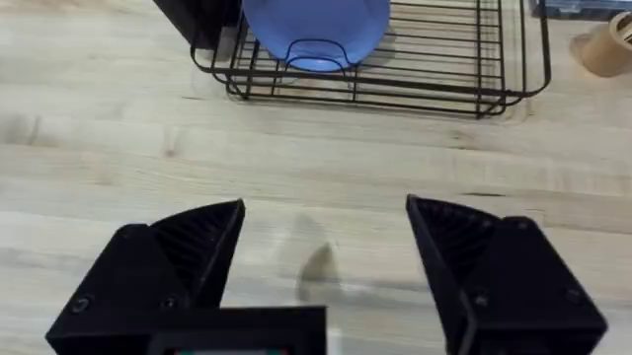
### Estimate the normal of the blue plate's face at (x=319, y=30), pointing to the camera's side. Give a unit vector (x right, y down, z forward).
x=-0.11, y=0.64, z=-0.76

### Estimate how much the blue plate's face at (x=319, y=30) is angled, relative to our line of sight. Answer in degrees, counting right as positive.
-6

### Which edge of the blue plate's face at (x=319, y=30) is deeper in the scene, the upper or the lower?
Lower

